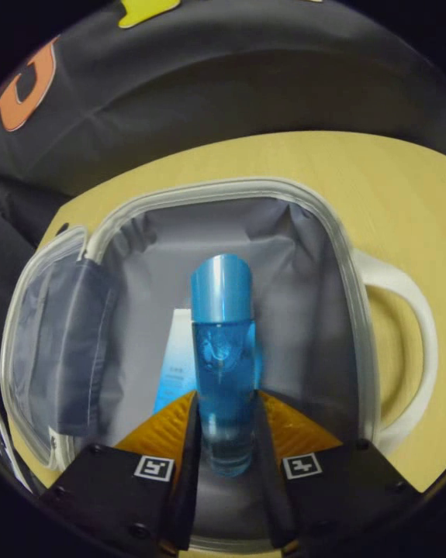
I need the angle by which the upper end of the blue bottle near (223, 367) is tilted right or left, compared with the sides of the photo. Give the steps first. Ends: upper (215, 254); lower (233, 476)
Result: left by 5 deg
